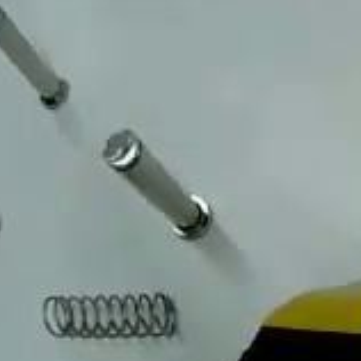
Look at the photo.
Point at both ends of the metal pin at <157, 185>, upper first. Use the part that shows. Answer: <112, 136> and <205, 231>
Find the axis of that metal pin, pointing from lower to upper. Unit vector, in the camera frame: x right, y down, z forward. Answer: (-0.35, -0.39, -0.85)
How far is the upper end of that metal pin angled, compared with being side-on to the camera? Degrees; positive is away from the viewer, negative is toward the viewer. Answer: -58
